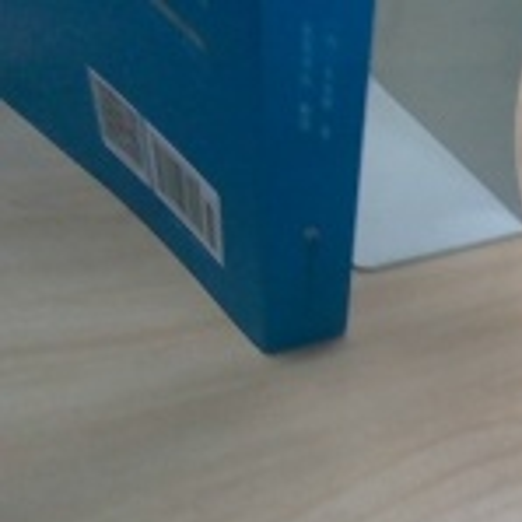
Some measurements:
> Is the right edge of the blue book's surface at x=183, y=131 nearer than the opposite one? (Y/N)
Y
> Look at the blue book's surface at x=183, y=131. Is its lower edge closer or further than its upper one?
further
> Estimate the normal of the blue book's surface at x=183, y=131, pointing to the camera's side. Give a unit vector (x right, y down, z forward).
(-0.87, 0.30, -0.40)
